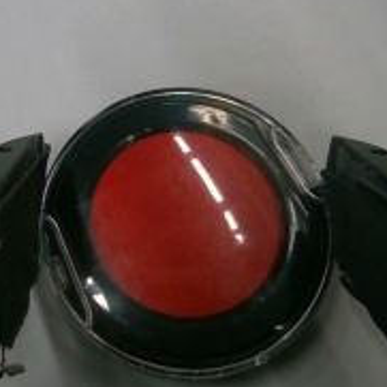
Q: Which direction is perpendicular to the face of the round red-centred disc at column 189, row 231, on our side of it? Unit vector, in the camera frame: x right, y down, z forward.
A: x=0.07, y=-0.34, z=-0.94
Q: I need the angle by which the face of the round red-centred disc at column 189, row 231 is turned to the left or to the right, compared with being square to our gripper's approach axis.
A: 4° to the left
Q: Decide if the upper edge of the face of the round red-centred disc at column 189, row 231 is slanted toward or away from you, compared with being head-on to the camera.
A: away from me
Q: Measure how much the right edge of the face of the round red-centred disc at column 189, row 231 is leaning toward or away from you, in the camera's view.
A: 4° away from me
